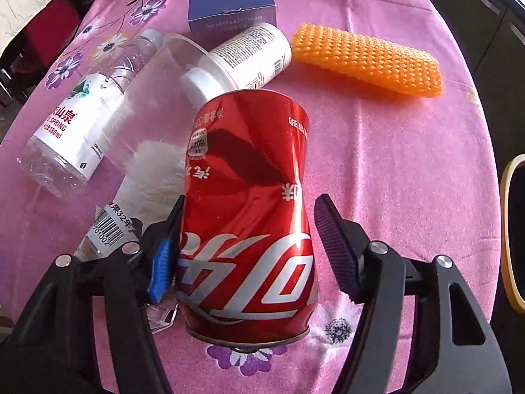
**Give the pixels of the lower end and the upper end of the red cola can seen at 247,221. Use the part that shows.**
247,350 and 247,89

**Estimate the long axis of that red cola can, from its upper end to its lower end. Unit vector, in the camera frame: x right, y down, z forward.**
[0.02, 0.96, -0.27]

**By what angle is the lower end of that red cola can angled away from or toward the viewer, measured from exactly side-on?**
13° toward the viewer

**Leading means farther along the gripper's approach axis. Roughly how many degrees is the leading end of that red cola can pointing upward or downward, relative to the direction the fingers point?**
47° upward

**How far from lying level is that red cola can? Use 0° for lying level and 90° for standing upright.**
2°

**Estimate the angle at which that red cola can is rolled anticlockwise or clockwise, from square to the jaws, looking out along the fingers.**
0°

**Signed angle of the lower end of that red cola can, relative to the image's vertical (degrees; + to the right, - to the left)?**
0

